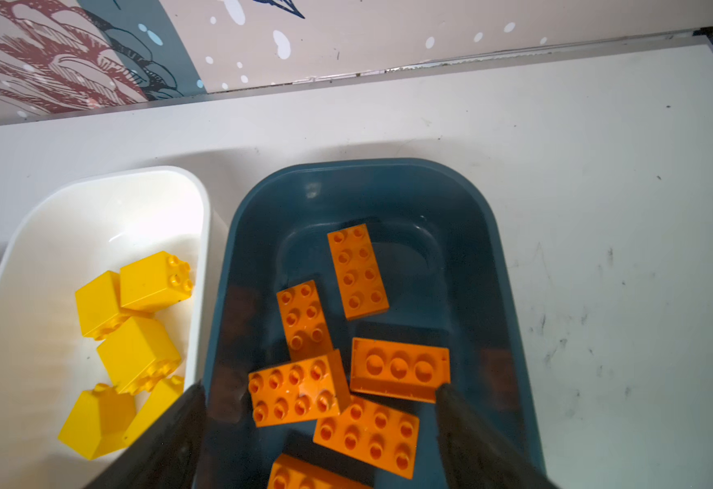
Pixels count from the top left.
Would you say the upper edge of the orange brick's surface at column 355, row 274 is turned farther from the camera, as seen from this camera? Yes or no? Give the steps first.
Normal (right, down, forward): (-0.09, -0.30, -0.95)
Result: yes

